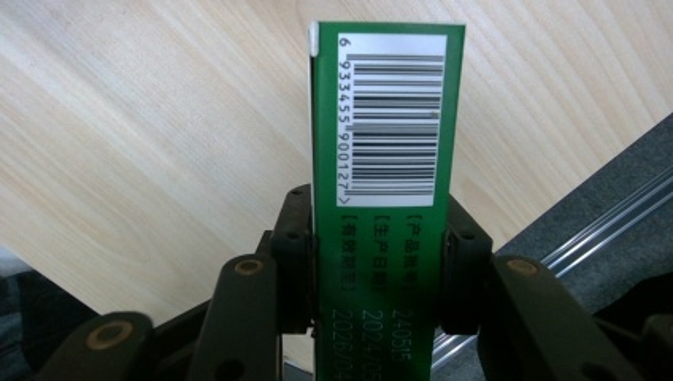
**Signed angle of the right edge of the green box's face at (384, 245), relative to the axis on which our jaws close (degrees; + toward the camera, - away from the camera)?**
-1

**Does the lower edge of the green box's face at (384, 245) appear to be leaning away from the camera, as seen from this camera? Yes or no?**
Yes

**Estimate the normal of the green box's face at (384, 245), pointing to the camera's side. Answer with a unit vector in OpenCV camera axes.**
[0.03, 0.27, -0.96]

